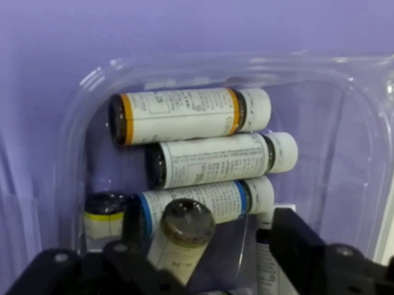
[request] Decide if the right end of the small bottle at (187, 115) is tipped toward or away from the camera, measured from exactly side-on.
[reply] Away.
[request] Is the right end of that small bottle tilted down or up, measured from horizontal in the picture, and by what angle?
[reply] Up by 4 degrees.
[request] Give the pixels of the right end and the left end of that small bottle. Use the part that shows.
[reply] (271, 108) and (108, 121)
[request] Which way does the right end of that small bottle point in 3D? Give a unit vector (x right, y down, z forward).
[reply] (0.90, -0.09, 0.42)
